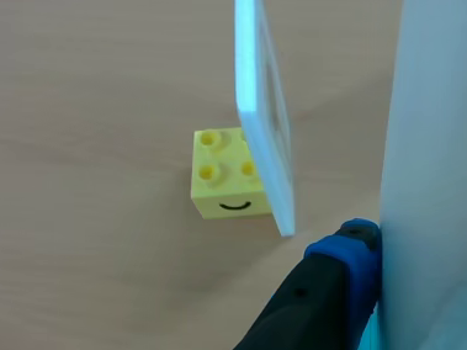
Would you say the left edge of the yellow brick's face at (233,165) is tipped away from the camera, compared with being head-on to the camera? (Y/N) Y
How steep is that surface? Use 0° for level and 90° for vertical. 7°
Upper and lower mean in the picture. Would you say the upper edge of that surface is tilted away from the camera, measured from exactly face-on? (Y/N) Y
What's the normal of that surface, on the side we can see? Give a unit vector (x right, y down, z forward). x=-0.13, y=-0.43, z=-0.89
